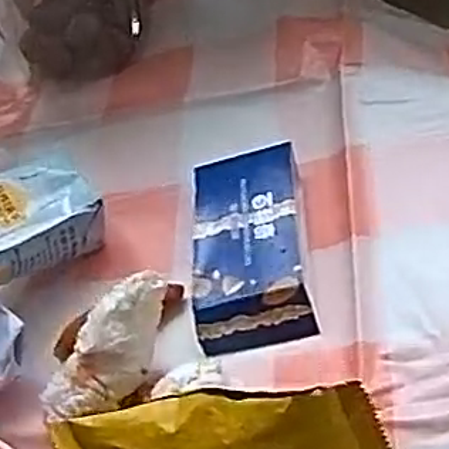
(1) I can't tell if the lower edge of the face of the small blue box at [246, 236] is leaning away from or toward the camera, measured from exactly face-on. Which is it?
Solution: toward
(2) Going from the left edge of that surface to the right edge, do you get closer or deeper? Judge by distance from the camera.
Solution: closer
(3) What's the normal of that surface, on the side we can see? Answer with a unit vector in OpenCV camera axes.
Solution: x=-0.35, y=-0.57, z=-0.74
